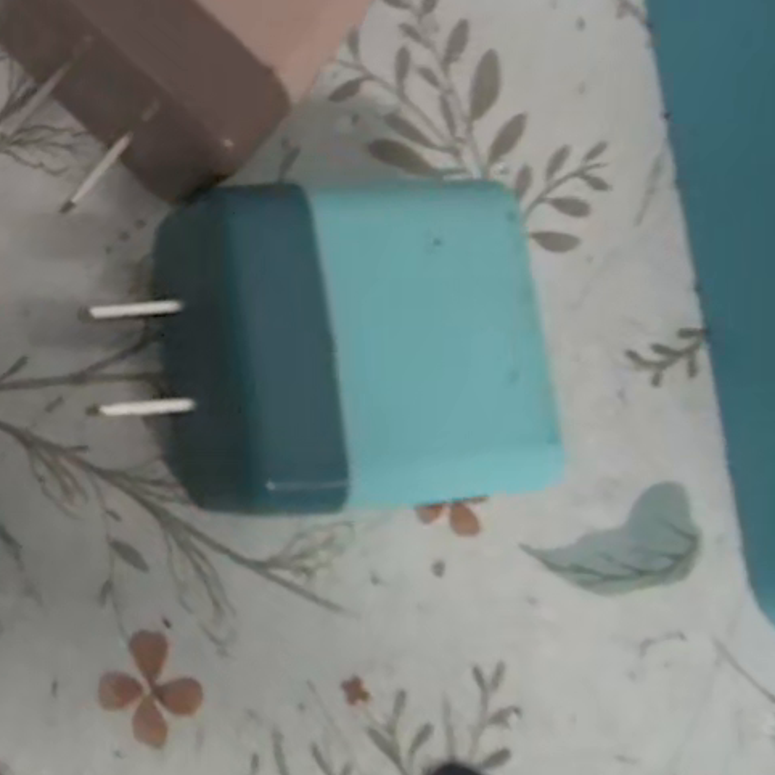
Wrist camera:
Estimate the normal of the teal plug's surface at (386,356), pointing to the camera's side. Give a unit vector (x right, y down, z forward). [0.51, -0.07, -0.86]
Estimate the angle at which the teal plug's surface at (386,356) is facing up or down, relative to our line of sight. 6° up
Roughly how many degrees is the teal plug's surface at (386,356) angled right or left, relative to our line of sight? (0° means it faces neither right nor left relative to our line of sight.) 31° right
